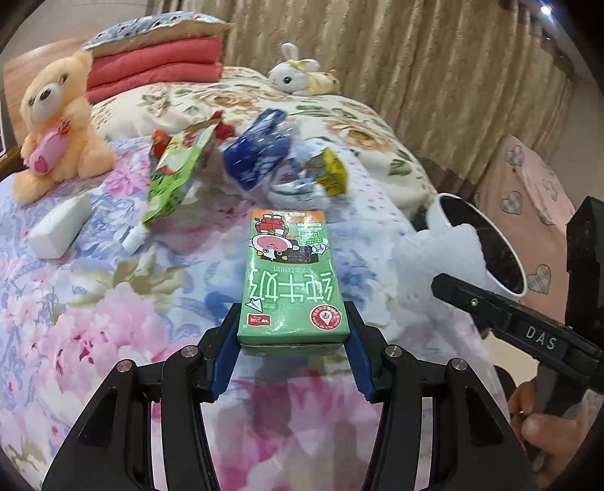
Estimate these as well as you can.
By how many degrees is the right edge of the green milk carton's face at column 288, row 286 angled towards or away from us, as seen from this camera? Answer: 6 deg away from us.
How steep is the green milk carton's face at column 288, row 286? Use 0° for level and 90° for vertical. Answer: 5 deg.
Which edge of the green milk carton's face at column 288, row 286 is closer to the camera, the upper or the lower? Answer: The lower edge.
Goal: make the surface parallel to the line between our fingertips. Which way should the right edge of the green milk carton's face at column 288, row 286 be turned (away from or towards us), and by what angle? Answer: Turn it 5 deg towards us.
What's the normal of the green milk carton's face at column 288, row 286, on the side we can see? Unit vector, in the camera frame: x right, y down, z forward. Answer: x=0.13, y=-0.69, z=-0.71
